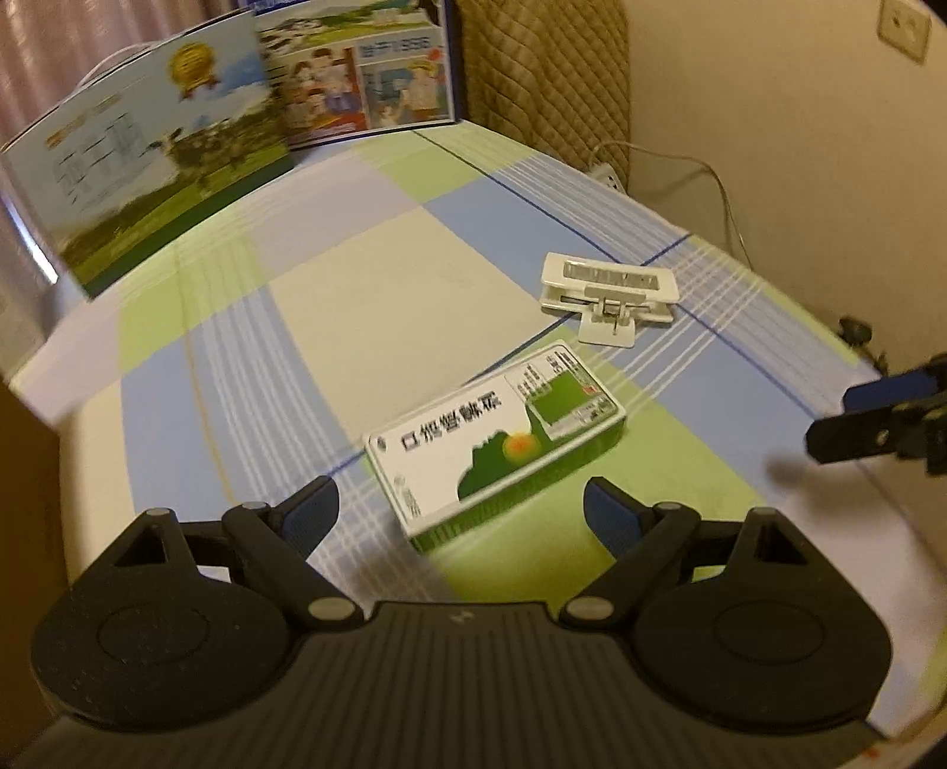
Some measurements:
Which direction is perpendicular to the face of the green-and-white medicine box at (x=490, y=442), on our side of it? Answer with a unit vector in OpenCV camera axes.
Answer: x=-0.08, y=-0.57, z=-0.81
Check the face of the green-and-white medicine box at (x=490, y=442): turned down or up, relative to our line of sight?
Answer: up
